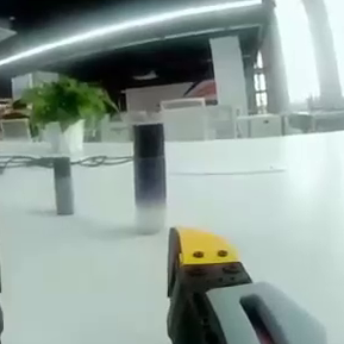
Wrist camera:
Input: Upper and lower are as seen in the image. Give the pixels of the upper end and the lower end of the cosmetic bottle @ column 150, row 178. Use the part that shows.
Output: column 148, row 123 and column 151, row 234
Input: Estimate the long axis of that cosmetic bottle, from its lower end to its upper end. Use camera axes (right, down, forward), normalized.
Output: x=-0.03, y=-0.97, z=-0.26
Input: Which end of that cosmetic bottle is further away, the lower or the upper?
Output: Lower
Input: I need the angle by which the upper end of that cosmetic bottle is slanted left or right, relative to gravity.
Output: 0°
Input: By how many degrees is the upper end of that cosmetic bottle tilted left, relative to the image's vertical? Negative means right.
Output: 2
